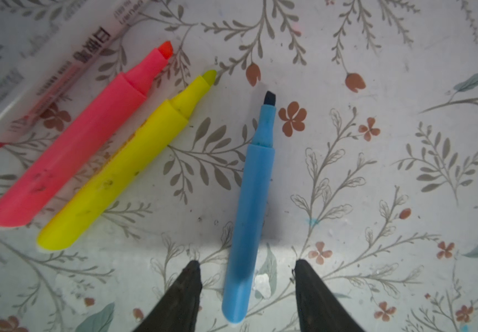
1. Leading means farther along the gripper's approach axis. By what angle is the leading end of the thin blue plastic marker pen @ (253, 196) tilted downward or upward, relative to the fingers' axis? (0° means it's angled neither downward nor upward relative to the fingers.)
Upward by 69°.
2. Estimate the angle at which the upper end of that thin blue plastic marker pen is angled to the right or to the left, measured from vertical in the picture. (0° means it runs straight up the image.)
To the right by 10°.
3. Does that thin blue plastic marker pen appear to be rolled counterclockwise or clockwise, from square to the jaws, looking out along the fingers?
Clockwise.
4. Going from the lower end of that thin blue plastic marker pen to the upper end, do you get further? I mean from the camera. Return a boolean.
False
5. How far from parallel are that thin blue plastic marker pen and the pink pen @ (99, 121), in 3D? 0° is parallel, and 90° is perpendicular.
37°.
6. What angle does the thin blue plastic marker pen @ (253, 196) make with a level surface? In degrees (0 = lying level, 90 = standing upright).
2°.
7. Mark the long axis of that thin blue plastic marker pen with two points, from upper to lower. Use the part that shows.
(270, 91) and (231, 322)
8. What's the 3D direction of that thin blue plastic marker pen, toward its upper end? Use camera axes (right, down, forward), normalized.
(0.17, -0.98, -0.12)
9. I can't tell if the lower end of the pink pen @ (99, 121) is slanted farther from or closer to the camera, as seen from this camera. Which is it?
Farther from the camera.
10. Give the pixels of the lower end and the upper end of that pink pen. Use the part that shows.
(2, 227) and (171, 44)
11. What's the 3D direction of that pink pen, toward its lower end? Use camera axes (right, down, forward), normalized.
(-0.72, 0.69, 0.09)
